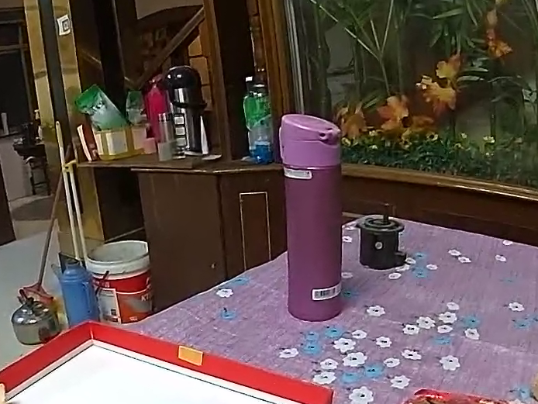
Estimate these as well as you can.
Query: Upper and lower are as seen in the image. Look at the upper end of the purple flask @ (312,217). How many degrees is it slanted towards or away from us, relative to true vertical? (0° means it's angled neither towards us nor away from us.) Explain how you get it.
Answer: Ends: upper (306,113); lower (313,322)
Axis, lower to upper (right, down, forward): [-0.06, -0.97, -0.23]
Up: [-0.02, -0.97, -0.23]
Result: 0°
